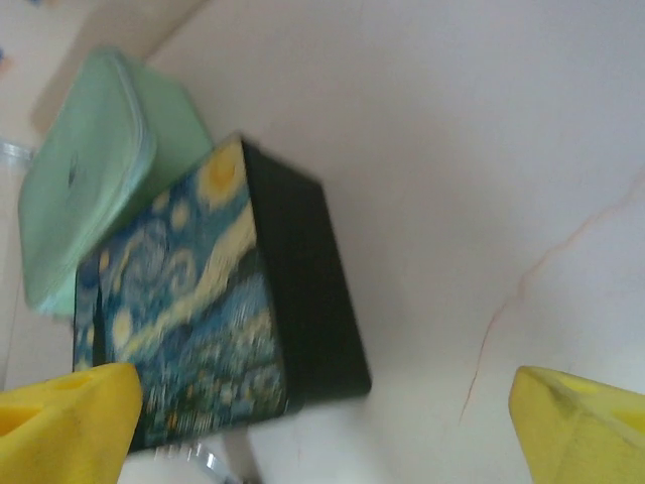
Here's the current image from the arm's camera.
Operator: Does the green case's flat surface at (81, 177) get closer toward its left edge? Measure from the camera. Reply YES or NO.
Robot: NO
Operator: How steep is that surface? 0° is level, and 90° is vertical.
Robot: 1°
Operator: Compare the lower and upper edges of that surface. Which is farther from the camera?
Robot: Upper
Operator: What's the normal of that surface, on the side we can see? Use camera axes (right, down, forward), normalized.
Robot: x=-0.59, y=-0.19, z=-0.78
